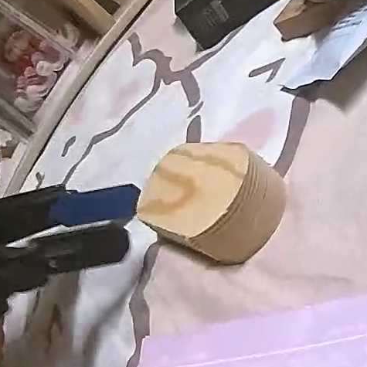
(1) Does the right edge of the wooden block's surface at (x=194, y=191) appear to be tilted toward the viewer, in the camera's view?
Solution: yes
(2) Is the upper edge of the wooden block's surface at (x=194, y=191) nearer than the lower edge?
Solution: no
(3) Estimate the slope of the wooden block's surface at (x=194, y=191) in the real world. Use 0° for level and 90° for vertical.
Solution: 4 degrees
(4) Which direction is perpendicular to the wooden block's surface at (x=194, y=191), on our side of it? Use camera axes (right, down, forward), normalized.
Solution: [-0.75, -0.51, -0.42]
